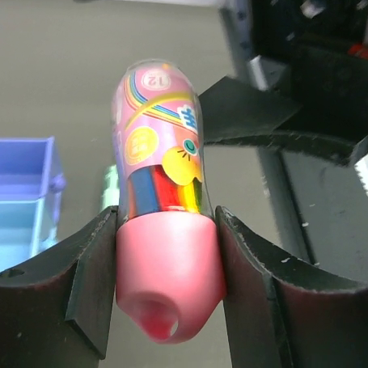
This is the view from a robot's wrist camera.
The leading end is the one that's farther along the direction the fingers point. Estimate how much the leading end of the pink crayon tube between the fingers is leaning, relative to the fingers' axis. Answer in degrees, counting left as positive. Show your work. Ends: upper [151, 60]; lower [175, 343]
Axis, lower to upper (right, down, forward): [-0.11, -0.85, 0.51]
Fingers: [-0.03, -0.78, 0.62]
Result: 5
